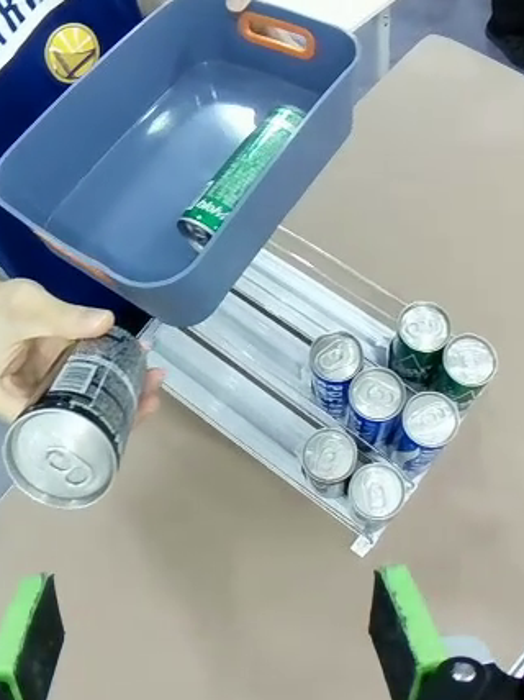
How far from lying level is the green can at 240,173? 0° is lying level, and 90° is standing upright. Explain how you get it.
Ends: upper 296,107; lower 185,242
Axis, lower to upper (right, down, forward): x=0.54, y=-0.79, z=0.28
Up: x=-0.11, y=-0.35, z=-0.93
Result: 3 deg.
